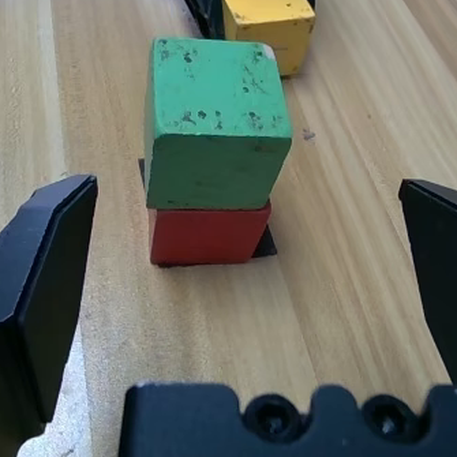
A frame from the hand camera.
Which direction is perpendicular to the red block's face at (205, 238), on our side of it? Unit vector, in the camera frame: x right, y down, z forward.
(0.12, 0.86, -0.50)
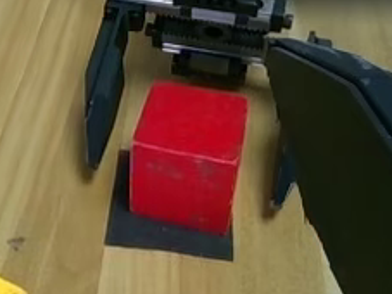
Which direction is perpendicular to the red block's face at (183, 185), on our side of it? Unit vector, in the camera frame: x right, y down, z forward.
(-0.17, 0.65, -0.74)
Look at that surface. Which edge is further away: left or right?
left
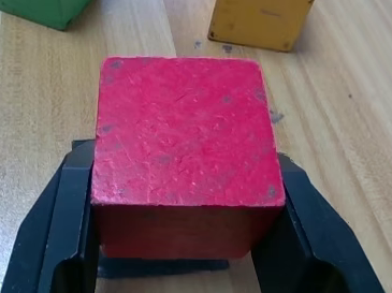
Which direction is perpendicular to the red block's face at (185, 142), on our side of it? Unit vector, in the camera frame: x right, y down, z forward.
(0.19, -0.49, -0.85)
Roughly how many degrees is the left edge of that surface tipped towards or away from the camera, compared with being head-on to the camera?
towards by 11°
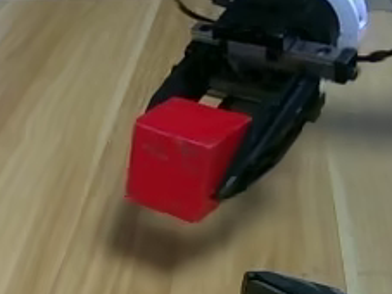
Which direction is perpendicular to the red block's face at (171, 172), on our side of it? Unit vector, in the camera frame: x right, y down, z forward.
(-0.42, 0.27, -0.87)
